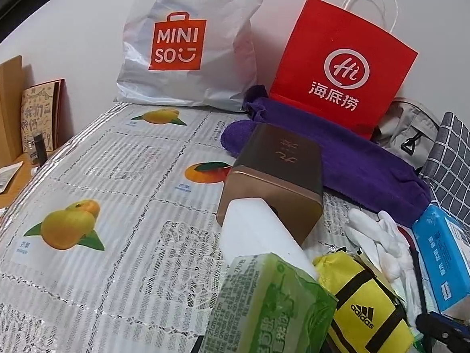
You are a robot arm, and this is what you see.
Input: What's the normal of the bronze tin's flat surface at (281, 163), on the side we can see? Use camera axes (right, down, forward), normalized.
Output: x=0.21, y=-0.79, z=-0.57
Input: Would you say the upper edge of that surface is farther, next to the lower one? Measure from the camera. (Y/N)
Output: Y
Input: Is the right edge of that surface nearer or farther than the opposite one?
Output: Farther.
